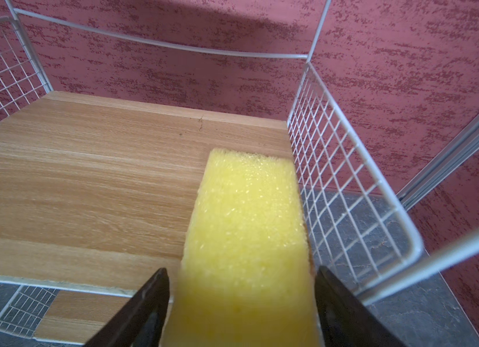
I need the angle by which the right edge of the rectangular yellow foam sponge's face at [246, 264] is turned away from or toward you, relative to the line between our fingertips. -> Away by 7 deg.
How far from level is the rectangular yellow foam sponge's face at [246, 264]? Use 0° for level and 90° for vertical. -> 2 deg.
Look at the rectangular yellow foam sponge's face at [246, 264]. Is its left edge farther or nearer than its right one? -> Nearer.
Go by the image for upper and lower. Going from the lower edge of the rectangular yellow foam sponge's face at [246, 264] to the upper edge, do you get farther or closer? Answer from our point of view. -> Farther.
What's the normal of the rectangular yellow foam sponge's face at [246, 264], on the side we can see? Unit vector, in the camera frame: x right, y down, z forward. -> [0.13, -0.70, -0.71]
